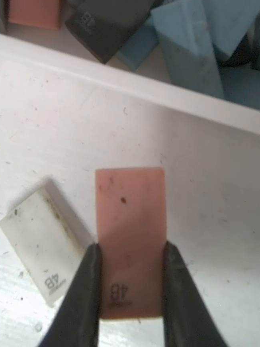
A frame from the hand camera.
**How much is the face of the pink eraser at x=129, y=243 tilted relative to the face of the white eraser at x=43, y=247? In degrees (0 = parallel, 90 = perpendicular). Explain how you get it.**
Normal (right, down, forward): [0.01, 0.04, -1.00]
Other normal: [0.00, 0.09, -1.00]
Result: 3 degrees.

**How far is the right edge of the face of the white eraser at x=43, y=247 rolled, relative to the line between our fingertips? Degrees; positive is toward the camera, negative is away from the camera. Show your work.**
Normal (right, down, forward): [0.00, 0.09, -1.00]
Line between the fingertips: [1.00, 0.01, 0.00]
Result: 0

